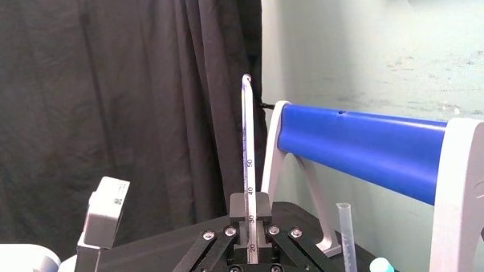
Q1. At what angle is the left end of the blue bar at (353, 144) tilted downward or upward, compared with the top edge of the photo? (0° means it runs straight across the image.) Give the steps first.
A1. Ends: left (279, 122); right (442, 171)
Result: Up by 17°

